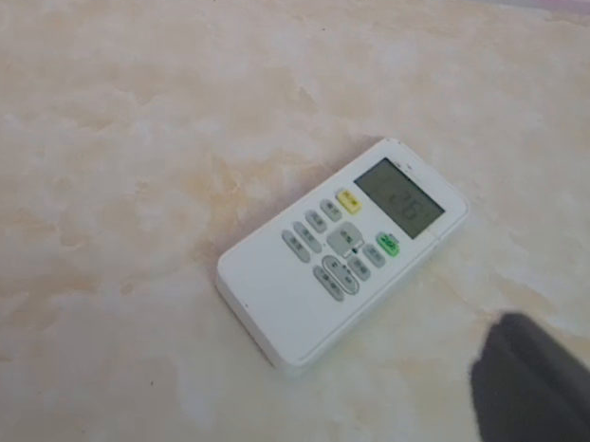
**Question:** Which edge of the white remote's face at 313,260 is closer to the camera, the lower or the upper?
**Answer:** lower

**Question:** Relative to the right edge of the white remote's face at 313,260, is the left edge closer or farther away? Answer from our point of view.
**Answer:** closer

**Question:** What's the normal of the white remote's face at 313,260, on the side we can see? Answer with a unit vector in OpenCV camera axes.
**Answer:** [0.22, -0.53, -0.82]

